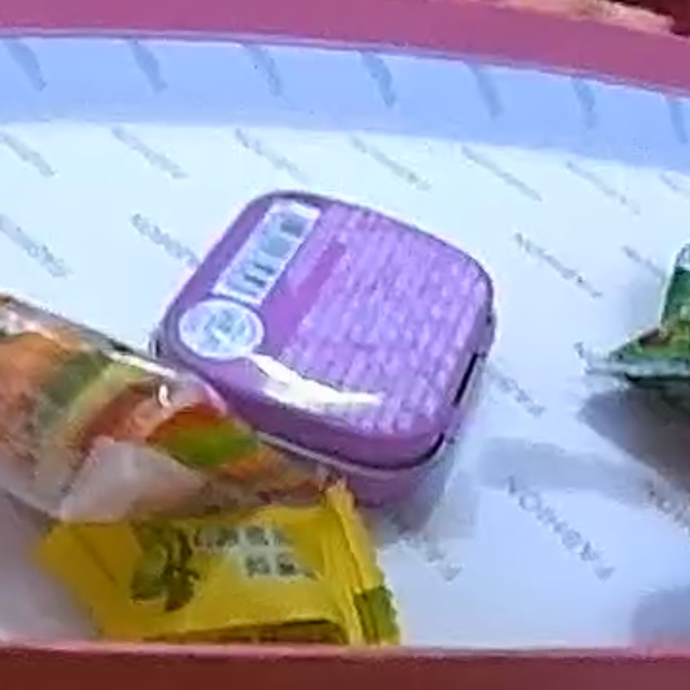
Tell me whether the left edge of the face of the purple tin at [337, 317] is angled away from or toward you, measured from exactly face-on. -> Toward me.
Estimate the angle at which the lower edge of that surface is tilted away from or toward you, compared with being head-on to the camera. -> Toward me by 50 deg.
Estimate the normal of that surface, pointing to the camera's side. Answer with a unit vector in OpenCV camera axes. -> (0.22, -0.73, -0.65)
